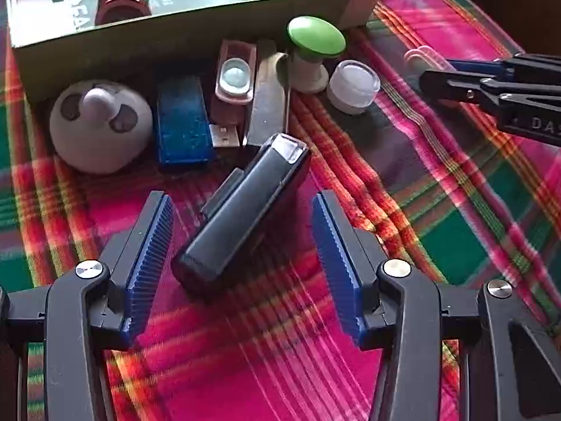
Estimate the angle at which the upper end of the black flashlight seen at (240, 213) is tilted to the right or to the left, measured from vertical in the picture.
35° right
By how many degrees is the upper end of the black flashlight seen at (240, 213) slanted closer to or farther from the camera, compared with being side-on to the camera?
28° farther
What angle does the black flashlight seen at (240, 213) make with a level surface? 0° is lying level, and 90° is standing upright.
1°
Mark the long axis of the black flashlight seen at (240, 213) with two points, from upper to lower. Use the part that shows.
(293, 135) and (184, 289)
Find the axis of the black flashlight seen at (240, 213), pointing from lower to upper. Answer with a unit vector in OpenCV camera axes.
[0.45, -0.74, 0.49]
